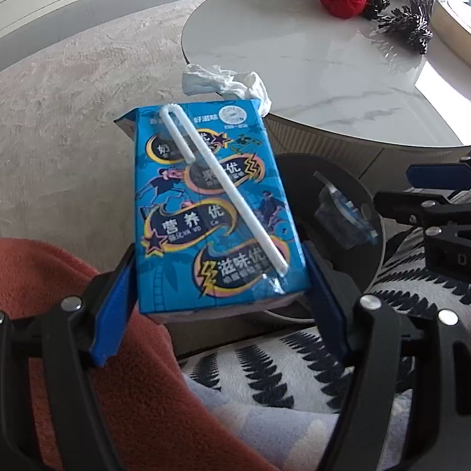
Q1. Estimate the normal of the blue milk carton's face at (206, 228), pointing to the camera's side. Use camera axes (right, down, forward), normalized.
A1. (0.10, -0.40, -0.91)

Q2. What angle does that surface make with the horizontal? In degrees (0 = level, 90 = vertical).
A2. 8 deg

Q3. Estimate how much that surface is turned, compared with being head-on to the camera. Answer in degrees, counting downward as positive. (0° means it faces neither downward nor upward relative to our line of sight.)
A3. -25

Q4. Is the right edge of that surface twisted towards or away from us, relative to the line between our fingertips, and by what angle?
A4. 2 deg away from us

